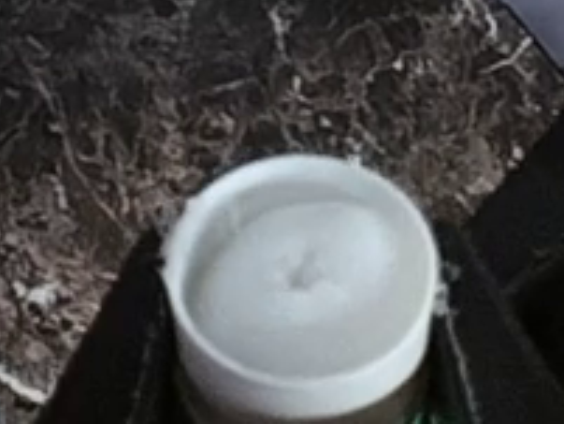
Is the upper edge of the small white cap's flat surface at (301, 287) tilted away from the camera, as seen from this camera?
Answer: Yes.
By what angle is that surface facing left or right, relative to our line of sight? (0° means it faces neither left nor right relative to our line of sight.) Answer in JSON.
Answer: {"direction": "right", "degrees": 2}
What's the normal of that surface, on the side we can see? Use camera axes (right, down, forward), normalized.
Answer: [0.01, -0.26, -0.97]
